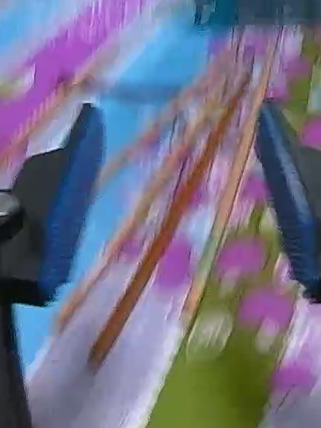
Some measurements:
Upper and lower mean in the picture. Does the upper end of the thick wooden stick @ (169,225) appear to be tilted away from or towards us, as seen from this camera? Away from us
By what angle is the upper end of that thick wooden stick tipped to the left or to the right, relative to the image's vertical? To the right by 29°
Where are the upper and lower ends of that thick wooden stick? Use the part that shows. (244,80) and (89,363)
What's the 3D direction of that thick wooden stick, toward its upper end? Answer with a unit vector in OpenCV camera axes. [0.41, -0.75, 0.52]
